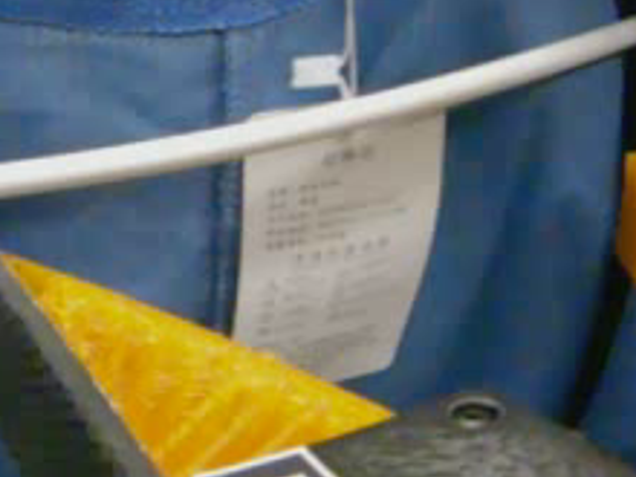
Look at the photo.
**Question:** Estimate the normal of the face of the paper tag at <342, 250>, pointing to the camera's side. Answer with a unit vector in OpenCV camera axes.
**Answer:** (0.42, 0.42, -0.81)

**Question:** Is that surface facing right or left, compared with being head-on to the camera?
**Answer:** Right

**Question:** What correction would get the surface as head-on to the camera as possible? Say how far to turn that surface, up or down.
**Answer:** Turn it 29° up

